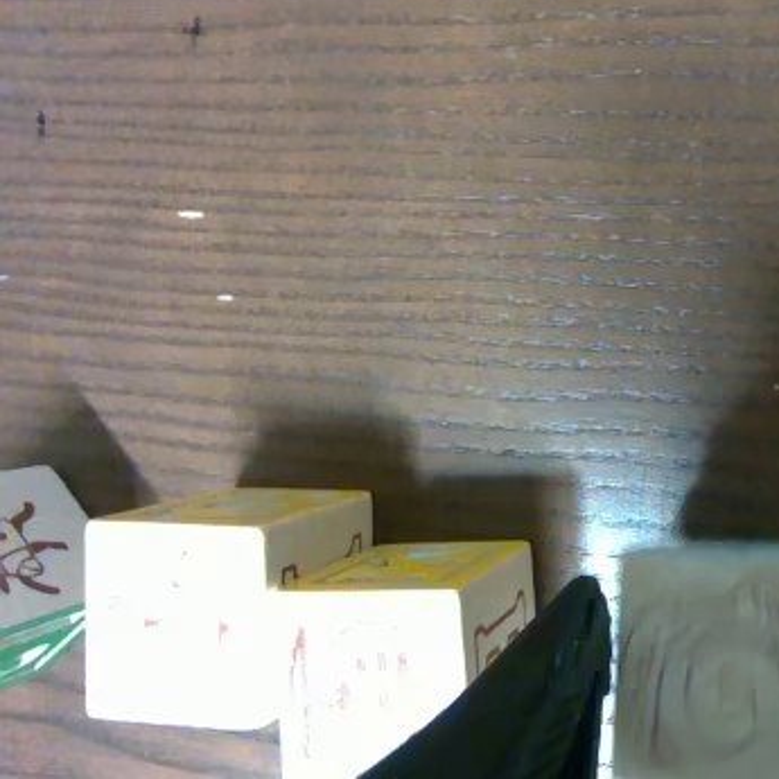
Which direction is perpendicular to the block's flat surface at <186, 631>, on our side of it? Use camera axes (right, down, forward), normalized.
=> x=-0.50, y=0.00, z=-0.87
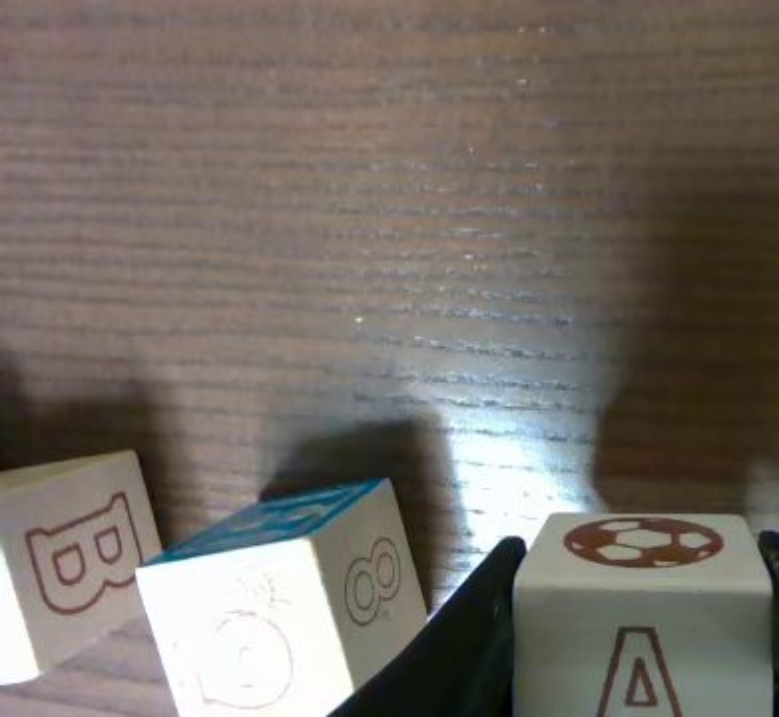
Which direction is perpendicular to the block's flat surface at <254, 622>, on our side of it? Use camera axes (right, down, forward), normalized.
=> x=-0.40, y=0.13, z=-0.91
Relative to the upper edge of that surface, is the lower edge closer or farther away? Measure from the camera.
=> Farther away
